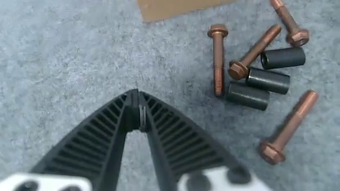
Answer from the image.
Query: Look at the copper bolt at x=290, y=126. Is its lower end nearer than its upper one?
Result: yes
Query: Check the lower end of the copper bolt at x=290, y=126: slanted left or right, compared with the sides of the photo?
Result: left
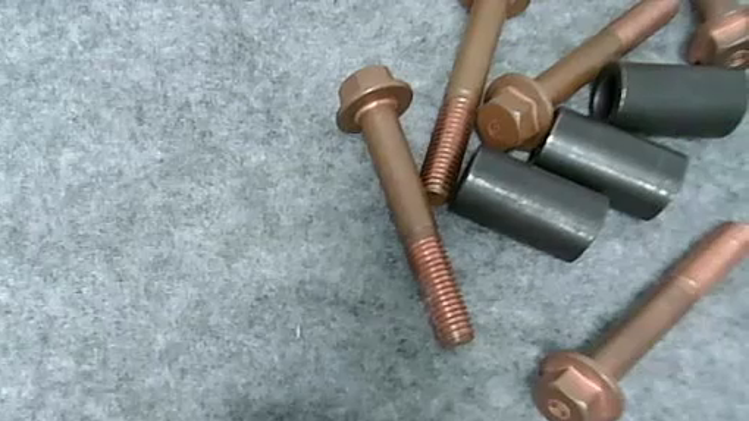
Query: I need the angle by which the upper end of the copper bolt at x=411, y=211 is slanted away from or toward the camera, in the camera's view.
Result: away by 22 degrees
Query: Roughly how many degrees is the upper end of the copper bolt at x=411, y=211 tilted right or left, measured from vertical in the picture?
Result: left by 20 degrees
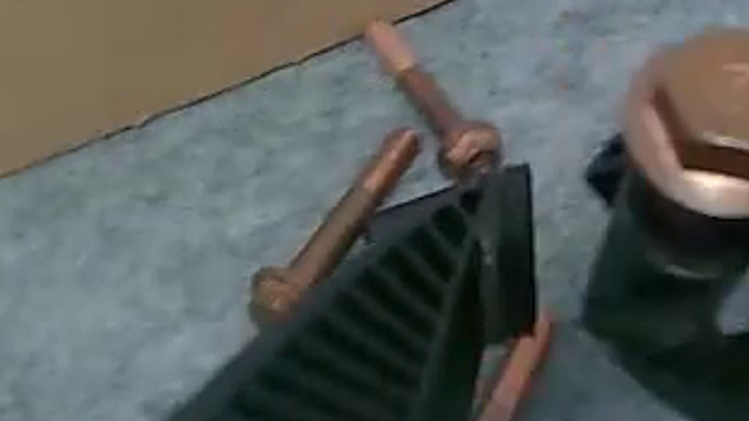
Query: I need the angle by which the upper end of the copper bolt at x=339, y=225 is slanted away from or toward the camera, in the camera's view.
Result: away by 29 degrees
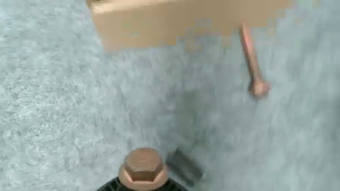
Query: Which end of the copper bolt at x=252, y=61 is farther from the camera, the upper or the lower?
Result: upper
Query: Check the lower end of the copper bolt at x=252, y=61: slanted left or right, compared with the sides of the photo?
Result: right
